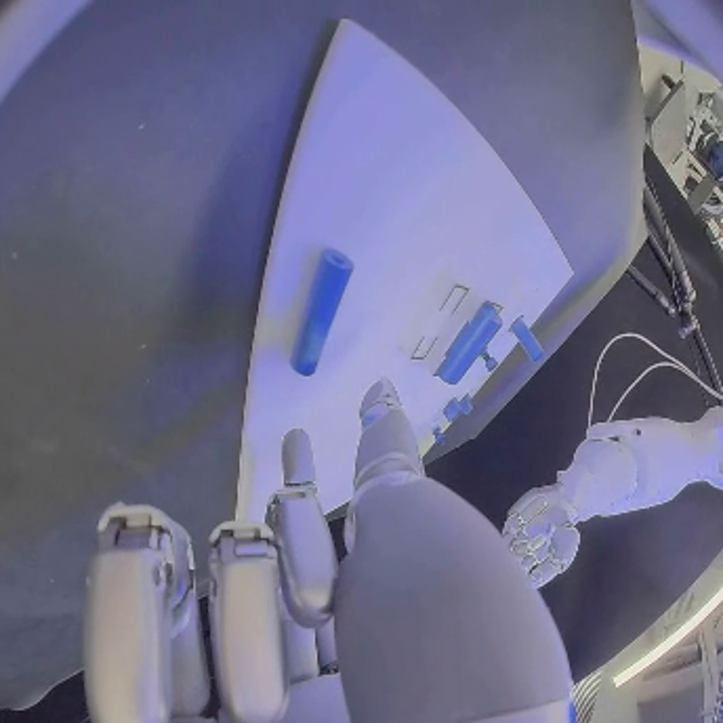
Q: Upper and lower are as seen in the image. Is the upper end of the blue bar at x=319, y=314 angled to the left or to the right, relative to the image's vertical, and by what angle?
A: 18 degrees right
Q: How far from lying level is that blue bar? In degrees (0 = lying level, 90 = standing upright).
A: 1 degree
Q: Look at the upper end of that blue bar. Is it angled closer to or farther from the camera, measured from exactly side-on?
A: closer
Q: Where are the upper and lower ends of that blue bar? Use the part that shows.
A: x=340, y=253 and x=301, y=374
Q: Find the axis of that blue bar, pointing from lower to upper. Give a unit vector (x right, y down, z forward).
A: [0.41, -0.74, -0.53]
